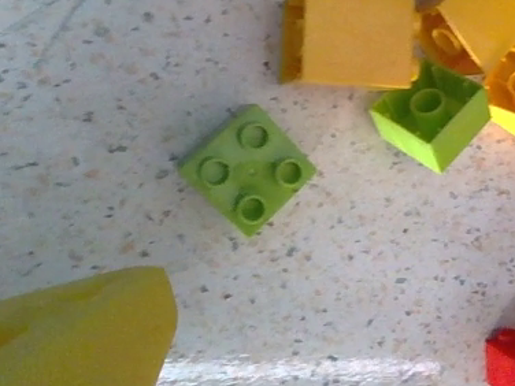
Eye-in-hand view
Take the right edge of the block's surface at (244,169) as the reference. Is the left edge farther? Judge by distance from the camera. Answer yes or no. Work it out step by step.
Normal (right, down, forward): [0.19, 0.09, -0.98]
Result: no
